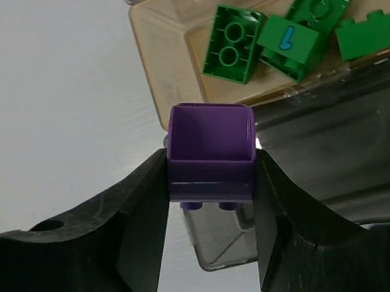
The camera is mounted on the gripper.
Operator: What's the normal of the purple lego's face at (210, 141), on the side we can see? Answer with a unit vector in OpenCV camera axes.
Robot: [-0.02, -0.19, -0.98]
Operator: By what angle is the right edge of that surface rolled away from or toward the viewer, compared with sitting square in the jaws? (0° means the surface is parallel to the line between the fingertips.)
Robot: 4° away
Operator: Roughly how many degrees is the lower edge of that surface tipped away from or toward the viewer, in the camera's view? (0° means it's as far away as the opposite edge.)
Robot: 12° toward
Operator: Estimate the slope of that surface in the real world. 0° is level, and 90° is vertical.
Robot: 27°
